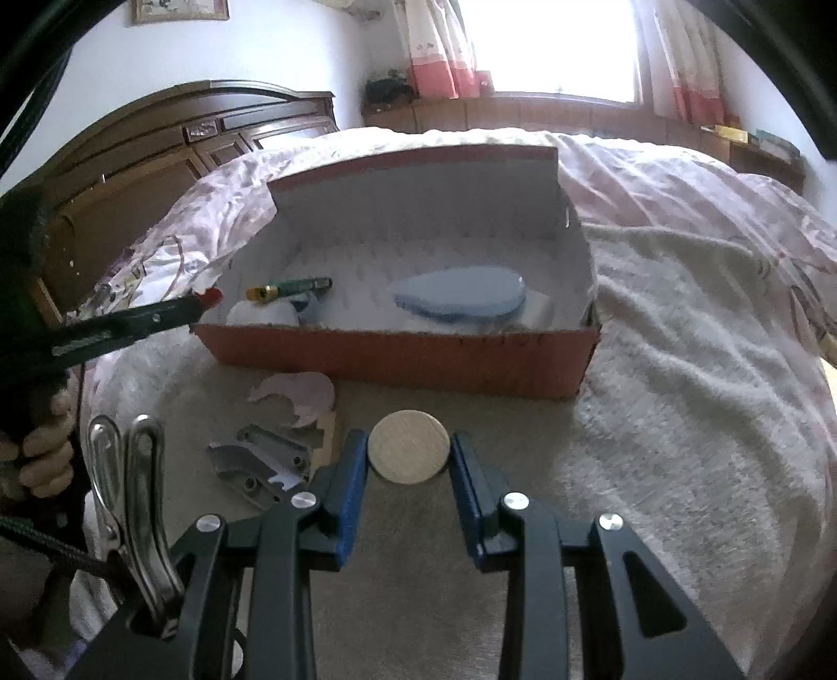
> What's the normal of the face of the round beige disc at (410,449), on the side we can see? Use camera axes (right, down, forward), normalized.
x=-0.05, y=-0.64, z=-0.77
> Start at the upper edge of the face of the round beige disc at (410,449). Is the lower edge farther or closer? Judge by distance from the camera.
closer
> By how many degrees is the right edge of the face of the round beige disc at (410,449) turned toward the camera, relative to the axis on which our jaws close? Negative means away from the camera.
5
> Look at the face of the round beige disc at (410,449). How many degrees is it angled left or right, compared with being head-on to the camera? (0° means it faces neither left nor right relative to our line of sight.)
left by 4 deg
